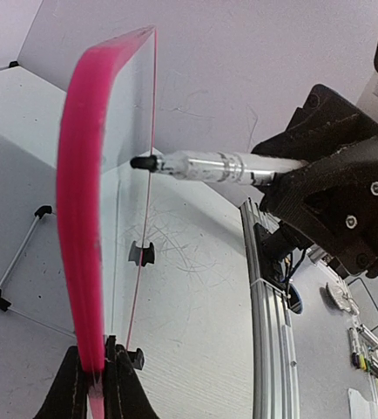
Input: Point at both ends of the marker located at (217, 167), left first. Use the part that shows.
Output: (130, 164) and (305, 173)
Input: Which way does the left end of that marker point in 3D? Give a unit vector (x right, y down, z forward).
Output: x=-0.82, y=0.03, z=-0.56
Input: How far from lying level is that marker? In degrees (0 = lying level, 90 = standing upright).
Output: 15°
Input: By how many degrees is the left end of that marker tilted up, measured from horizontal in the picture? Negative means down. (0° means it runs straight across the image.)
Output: 3
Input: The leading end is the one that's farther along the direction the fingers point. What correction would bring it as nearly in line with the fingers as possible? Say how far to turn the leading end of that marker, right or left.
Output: Turn it 74° left
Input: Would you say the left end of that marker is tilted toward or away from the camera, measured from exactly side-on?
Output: Toward
